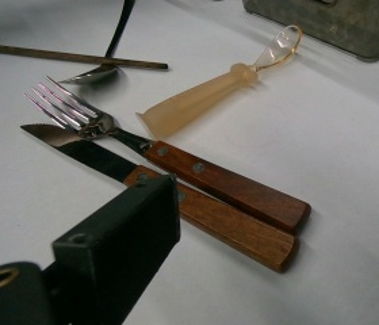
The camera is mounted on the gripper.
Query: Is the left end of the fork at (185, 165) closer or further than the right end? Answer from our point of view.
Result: Further
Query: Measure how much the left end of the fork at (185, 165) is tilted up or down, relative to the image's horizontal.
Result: Up by 26 deg
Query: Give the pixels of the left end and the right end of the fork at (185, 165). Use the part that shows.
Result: (27, 90) and (305, 222)
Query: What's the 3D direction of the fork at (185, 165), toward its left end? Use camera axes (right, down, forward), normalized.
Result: (-0.68, -0.33, 0.66)
